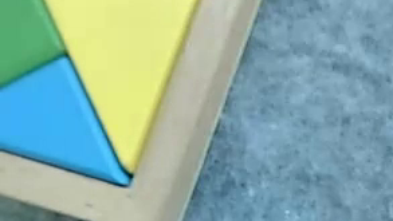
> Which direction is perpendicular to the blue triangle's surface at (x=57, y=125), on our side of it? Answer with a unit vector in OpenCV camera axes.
(-0.35, -0.36, -0.86)
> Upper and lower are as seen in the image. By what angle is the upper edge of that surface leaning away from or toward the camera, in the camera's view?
22 deg away.
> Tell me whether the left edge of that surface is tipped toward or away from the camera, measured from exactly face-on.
Away.
